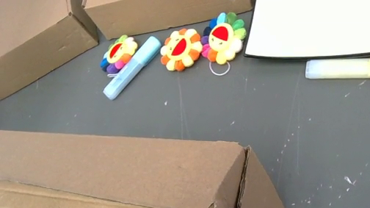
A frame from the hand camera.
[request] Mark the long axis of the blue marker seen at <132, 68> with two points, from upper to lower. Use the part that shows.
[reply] <158, 39> and <107, 96>
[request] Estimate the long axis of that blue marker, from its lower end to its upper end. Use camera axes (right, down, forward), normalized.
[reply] (0.68, -0.73, 0.04)
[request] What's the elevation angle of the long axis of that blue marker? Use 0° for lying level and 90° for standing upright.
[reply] 2°
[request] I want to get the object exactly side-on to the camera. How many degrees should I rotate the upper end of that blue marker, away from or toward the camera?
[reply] 0°
